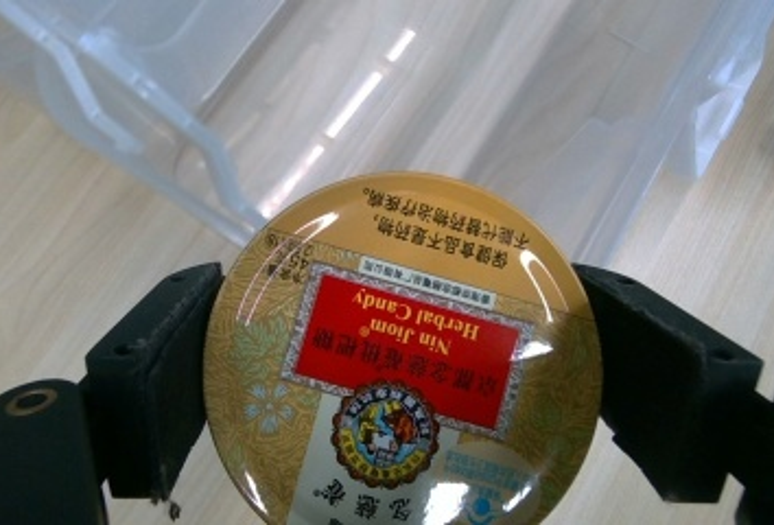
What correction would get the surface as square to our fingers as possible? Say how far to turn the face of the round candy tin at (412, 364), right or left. 0 deg.
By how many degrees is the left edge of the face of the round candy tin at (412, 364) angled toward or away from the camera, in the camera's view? Toward by 7 deg.
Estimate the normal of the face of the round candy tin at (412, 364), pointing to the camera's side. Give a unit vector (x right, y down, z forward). x=0.07, y=-0.08, z=-0.99
